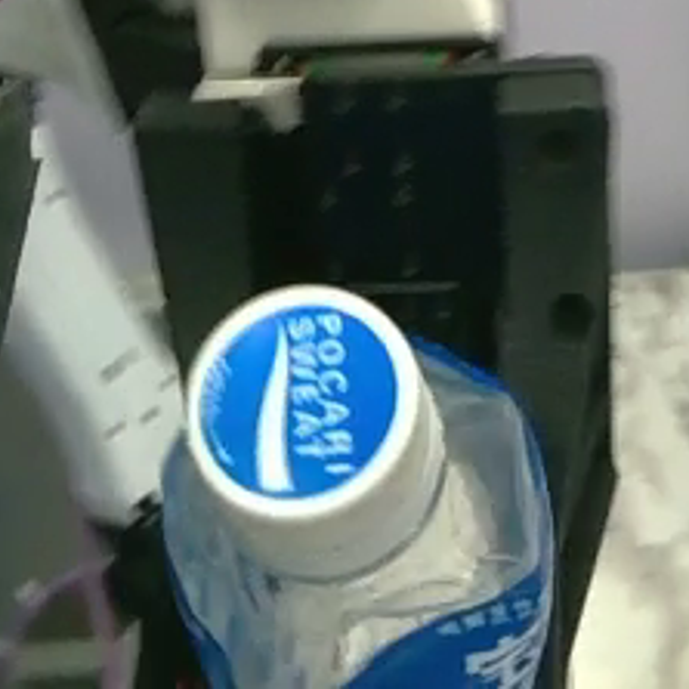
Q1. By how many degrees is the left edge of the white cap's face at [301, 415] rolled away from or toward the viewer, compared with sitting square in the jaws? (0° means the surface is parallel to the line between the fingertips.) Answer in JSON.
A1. {"direction": "away", "degrees": 4}

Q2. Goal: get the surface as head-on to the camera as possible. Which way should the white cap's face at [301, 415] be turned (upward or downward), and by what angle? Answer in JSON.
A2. {"turn": "down", "degrees": 15}

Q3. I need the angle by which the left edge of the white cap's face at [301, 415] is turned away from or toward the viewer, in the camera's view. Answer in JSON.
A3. {"direction": "away", "degrees": 11}

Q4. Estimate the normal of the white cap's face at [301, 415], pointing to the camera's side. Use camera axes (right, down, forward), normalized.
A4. (-0.15, -0.31, -0.94)

